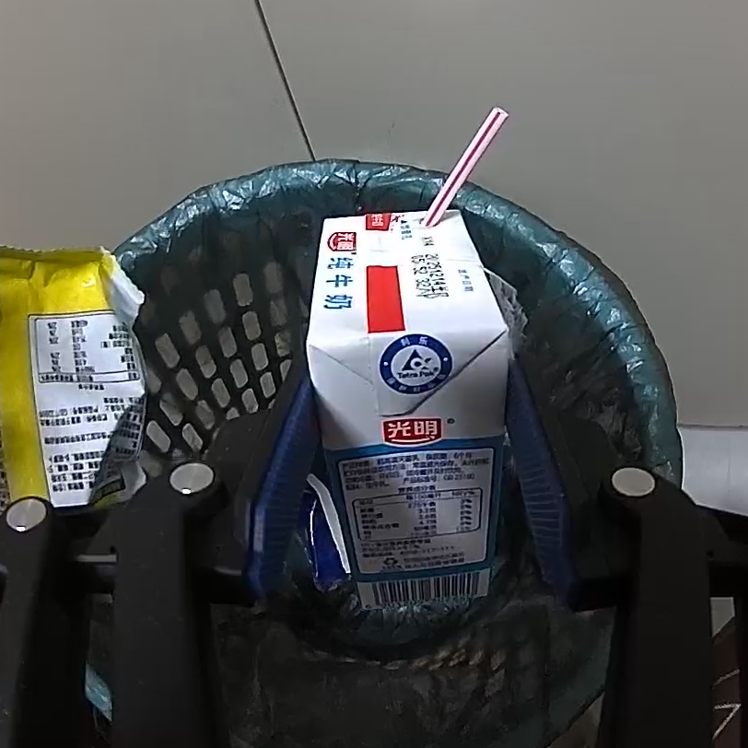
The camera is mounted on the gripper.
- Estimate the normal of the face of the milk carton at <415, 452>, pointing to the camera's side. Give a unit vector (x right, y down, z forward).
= (0.04, 0.61, -0.79)
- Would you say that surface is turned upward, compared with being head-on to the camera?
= no
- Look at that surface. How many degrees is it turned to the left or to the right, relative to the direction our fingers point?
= 6° right
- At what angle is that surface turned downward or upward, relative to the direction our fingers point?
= 9° down
